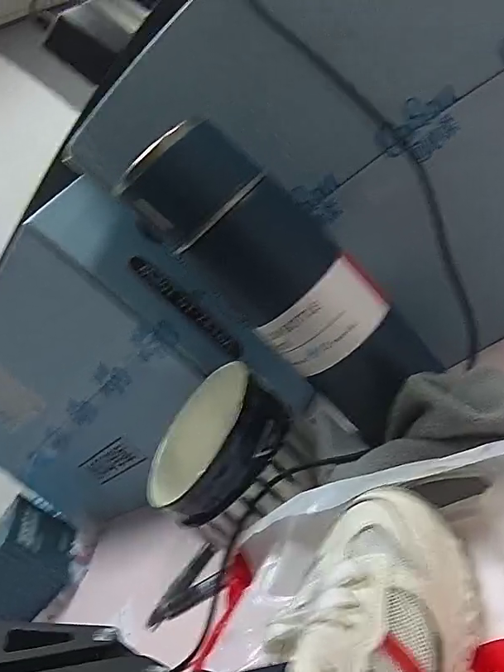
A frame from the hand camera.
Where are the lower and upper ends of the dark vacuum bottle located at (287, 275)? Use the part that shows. (412, 417) and (152, 145)
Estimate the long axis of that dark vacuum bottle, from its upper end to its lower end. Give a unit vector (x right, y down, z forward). [0.68, 0.70, 0.21]
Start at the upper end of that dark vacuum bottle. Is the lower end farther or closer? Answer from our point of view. Farther.
